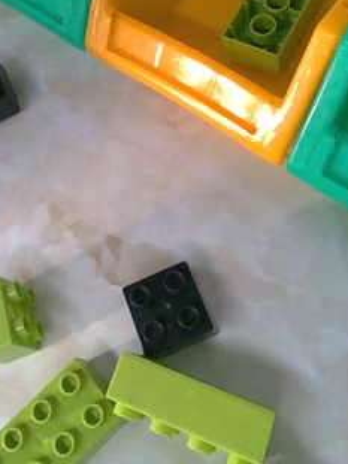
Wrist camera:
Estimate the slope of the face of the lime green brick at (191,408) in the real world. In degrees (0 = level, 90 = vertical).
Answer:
1 deg
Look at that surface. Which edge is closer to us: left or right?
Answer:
Right
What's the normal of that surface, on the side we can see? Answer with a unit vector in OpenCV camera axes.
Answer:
x=-0.17, y=-0.27, z=-0.95
